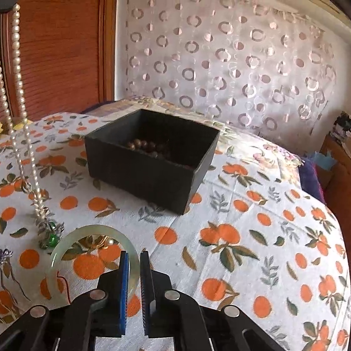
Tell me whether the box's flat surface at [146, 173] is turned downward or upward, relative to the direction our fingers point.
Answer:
downward
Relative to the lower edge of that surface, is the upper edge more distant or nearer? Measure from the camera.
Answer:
nearer
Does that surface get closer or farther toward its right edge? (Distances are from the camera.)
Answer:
closer
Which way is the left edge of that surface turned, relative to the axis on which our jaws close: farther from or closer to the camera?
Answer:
farther from the camera
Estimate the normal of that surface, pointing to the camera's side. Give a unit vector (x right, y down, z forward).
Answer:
(-0.38, 0.49, -0.78)
